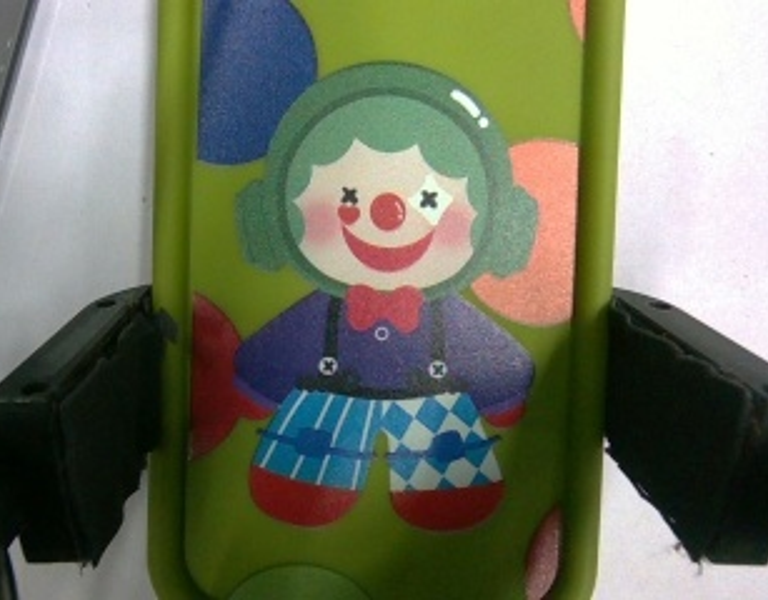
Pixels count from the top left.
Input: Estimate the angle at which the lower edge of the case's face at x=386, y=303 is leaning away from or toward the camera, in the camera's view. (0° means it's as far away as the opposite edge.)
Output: 3° away
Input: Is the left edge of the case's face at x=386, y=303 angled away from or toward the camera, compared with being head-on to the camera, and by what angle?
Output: 6° toward
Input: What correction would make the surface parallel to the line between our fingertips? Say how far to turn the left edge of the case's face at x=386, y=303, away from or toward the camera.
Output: Turn it 1° toward the camera
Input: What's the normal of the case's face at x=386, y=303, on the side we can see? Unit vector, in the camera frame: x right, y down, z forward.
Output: [0.09, 0.05, -0.99]
